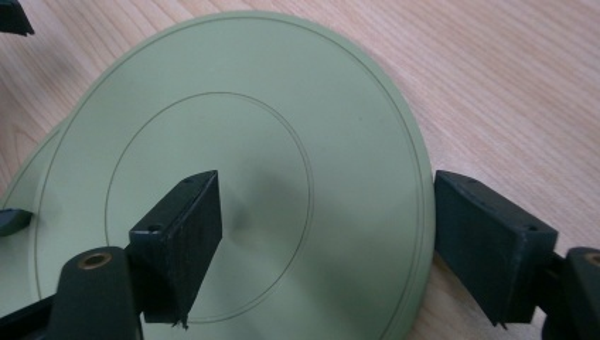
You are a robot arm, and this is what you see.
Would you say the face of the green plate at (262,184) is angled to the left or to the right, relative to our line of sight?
To the left.

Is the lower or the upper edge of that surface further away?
The upper edge.

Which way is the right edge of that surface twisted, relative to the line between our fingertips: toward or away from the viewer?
Toward the viewer.

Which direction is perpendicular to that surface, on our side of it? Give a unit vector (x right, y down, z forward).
x=-0.19, y=-0.20, z=-0.96

